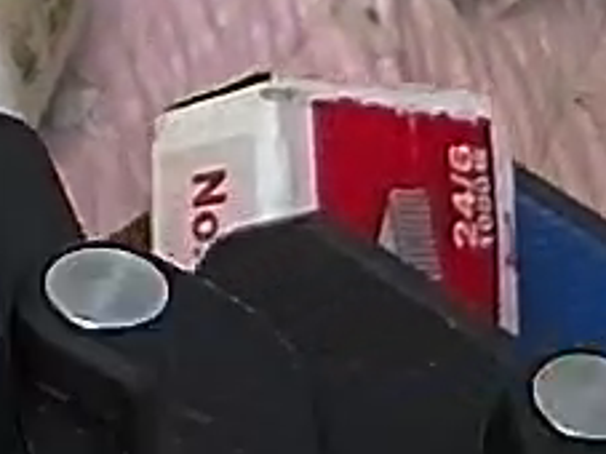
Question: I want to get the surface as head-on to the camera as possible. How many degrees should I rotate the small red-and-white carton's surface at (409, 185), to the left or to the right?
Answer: turn it 57 degrees to the left

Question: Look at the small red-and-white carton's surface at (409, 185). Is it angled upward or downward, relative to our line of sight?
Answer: upward

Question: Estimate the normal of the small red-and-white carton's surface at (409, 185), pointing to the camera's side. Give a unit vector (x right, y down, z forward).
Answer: [0.80, -0.07, -0.59]

